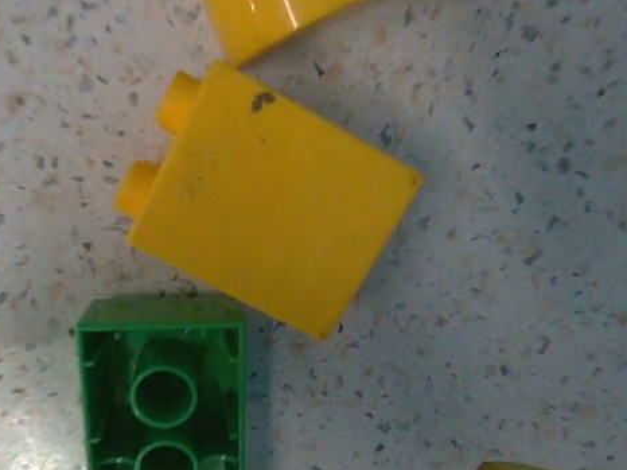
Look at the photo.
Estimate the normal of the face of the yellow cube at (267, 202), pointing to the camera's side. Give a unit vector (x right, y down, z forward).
(0.22, 0.14, -0.97)
